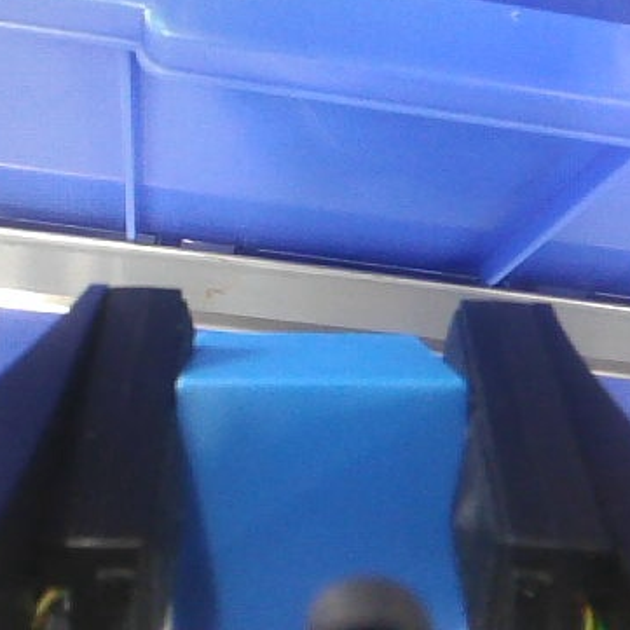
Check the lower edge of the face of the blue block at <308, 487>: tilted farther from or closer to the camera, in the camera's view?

Farther

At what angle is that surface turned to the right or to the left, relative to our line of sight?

5 degrees right

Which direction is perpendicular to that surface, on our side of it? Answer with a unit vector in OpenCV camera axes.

x=0.09, y=0.28, z=-0.96

